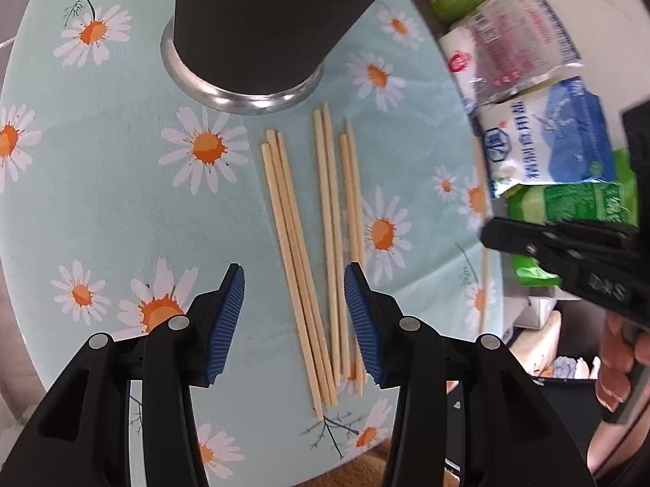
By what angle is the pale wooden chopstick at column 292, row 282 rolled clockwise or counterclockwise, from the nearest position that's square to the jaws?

12° counterclockwise

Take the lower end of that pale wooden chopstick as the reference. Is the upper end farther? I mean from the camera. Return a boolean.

false

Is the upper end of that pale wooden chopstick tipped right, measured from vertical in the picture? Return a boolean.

false

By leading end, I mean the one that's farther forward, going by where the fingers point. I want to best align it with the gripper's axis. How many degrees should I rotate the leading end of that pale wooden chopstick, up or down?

turn it 70° down

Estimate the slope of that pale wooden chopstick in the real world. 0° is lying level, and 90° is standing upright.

0°

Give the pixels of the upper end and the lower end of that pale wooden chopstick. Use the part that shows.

column 265, row 143 and column 322, row 419

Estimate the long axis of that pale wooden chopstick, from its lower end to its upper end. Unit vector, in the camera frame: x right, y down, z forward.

x=-0.19, y=-0.98, z=-0.09

